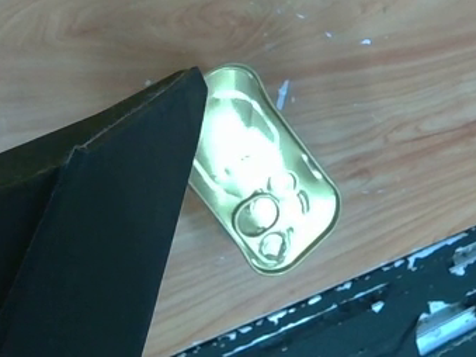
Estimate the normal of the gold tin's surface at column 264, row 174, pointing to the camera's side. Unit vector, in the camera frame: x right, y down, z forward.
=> x=0.24, y=0.12, z=-0.96
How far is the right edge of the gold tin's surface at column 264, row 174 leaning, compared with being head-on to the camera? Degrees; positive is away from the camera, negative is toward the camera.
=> 17
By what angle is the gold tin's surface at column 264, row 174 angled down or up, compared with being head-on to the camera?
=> 7° down
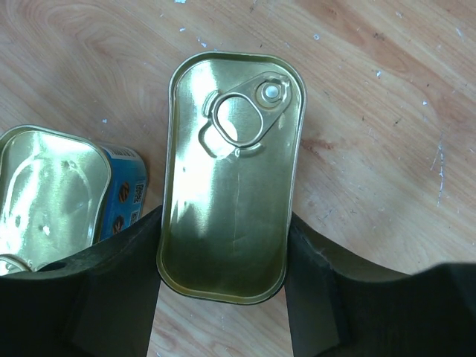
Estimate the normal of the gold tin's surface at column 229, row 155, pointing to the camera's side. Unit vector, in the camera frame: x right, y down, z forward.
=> x=-0.09, y=0.03, z=-1.00
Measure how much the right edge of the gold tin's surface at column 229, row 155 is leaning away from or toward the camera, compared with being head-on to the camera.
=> 7° toward
